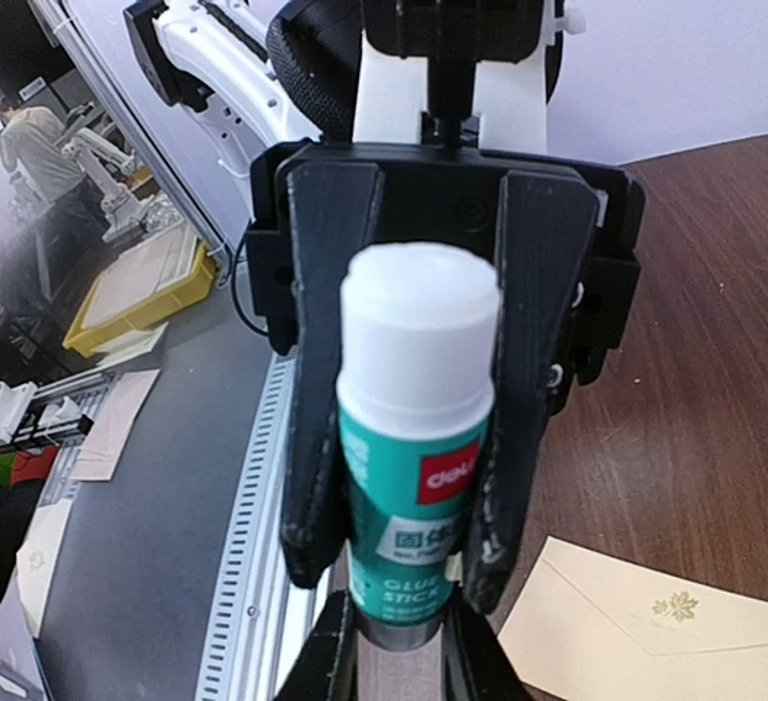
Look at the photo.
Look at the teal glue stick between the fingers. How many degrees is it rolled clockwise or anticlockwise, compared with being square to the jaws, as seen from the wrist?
clockwise by 3 deg
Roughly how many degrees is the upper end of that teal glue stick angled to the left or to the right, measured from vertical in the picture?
right by 4 deg
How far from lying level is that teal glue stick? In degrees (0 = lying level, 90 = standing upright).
60 deg
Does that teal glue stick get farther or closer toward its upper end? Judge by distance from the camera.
closer
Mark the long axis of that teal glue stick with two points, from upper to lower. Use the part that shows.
(424, 243) and (394, 649)
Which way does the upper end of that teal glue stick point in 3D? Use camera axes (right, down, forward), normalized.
[0.03, -0.87, -0.49]
